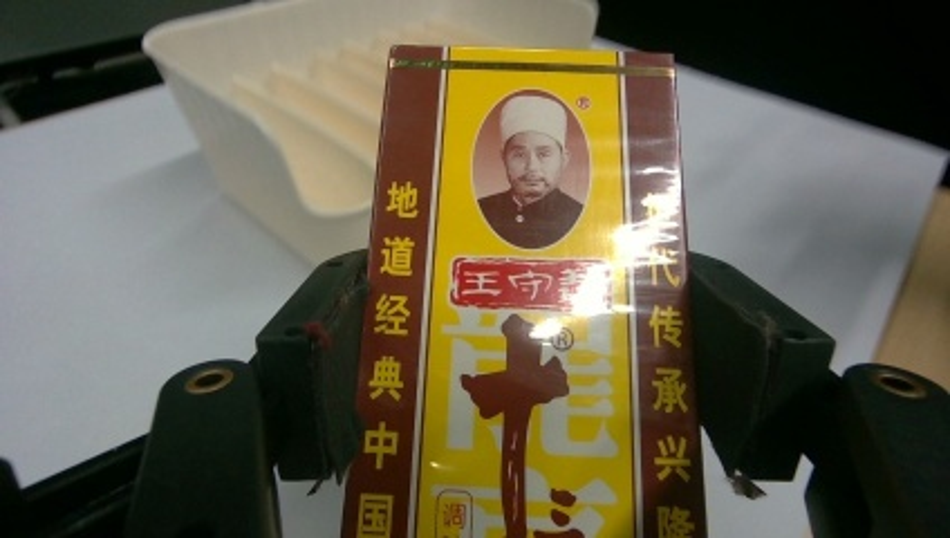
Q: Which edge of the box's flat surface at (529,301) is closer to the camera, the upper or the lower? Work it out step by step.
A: Normal (right, down, forward): (-0.03, -0.28, -0.96)
Result: Lower.
